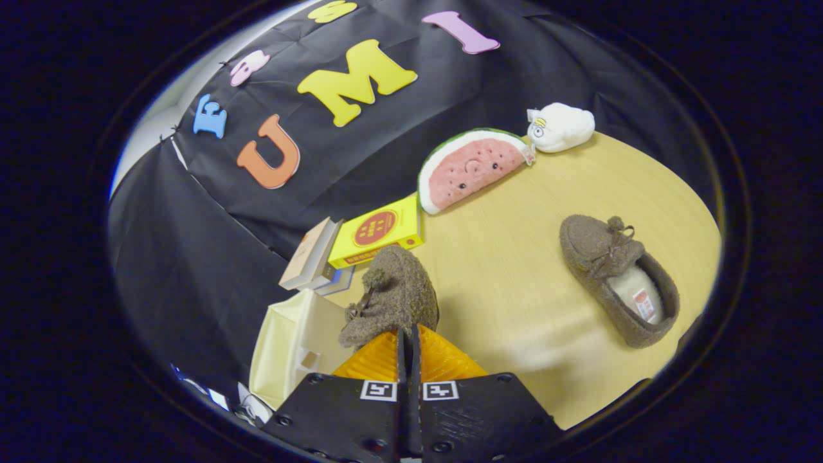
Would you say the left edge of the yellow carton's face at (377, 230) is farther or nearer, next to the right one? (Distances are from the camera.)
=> farther
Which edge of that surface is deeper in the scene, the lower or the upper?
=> the upper edge
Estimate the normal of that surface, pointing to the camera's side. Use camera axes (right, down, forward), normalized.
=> [-0.43, -0.63, -0.65]
